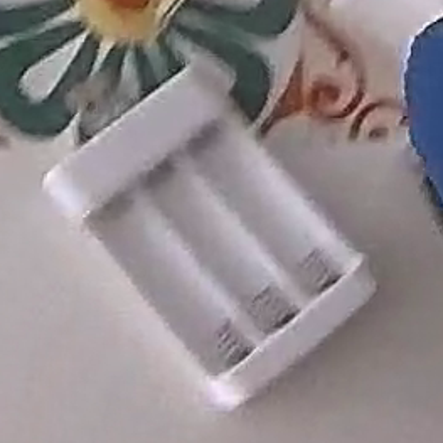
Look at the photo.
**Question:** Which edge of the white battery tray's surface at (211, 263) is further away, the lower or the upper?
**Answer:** Upper

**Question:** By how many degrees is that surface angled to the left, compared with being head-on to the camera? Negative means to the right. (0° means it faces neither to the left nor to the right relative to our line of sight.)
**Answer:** -7

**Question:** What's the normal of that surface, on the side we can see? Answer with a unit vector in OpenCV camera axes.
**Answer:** x=0.13, y=-0.22, z=-0.97

